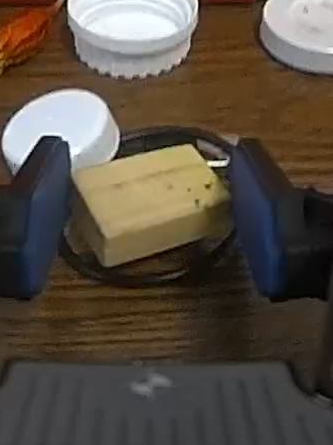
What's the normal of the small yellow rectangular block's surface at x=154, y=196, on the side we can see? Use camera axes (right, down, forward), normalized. [0.03, -0.56, -0.83]
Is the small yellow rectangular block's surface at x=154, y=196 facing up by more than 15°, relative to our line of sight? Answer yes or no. yes
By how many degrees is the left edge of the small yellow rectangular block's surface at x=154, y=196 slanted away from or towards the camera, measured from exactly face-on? towards by 1°
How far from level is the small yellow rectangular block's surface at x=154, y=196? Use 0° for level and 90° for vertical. 8°
